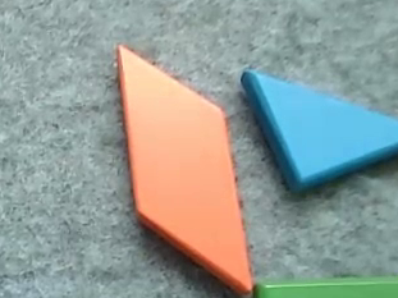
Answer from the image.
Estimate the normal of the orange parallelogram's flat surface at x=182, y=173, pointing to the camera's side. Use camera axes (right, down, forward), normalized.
(0.12, -0.38, -0.92)
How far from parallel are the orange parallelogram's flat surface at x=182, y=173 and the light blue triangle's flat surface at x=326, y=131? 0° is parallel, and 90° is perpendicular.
1 degree
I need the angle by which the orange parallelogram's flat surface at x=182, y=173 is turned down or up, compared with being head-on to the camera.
20 degrees up
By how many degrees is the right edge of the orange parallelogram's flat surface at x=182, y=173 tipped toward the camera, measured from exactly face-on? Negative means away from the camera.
-6
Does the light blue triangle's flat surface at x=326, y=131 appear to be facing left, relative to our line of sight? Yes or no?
no
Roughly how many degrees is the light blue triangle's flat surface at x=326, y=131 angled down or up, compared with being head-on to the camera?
23 degrees up
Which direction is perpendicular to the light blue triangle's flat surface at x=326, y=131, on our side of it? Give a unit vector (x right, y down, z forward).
(0.11, -0.37, -0.92)
